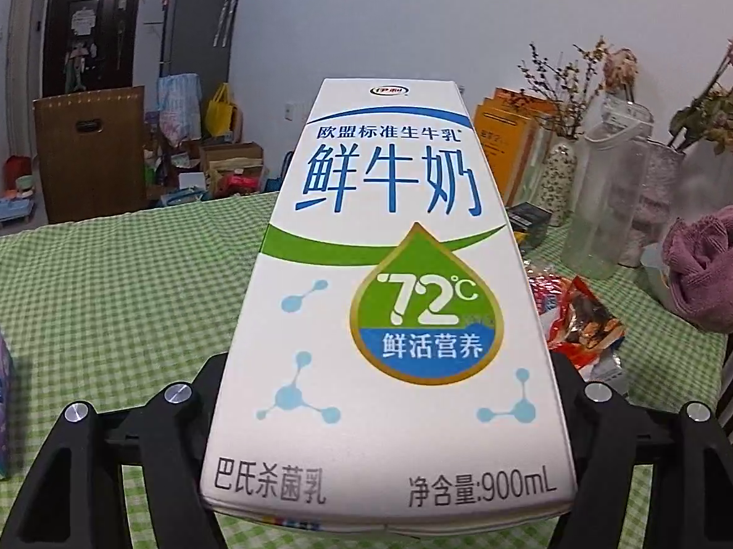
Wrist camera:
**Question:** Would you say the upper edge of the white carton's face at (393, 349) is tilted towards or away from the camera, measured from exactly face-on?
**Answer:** away

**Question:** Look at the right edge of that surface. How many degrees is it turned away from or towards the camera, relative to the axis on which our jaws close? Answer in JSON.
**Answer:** {"direction": "none", "degrees": 0}

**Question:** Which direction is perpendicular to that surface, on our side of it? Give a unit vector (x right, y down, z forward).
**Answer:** [-0.02, -0.62, -0.78]

